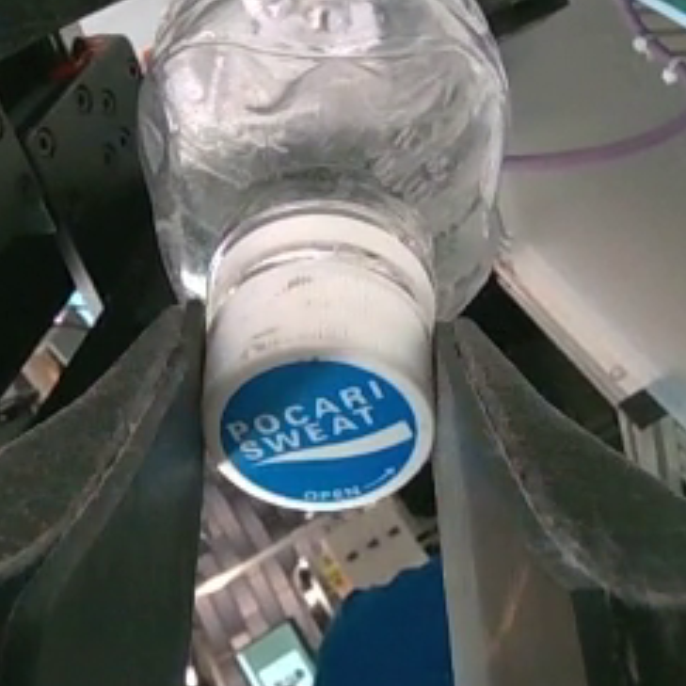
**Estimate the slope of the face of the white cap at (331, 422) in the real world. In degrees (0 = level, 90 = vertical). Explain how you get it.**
Normal (right, down, forward): x=0.00, y=0.62, z=-0.78
Up: x=-0.87, y=0.48, z=-0.10
Result: 68 deg

